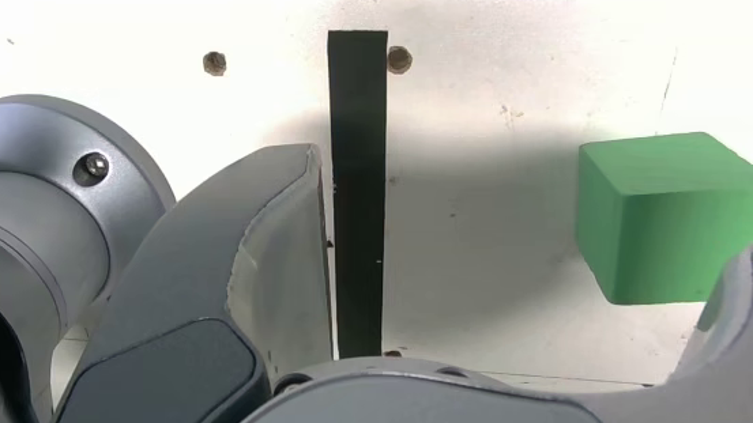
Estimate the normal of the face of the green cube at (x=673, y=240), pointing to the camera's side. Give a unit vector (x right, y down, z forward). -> x=-0.03, y=0.47, z=-0.88
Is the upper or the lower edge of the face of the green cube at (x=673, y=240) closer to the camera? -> Upper.
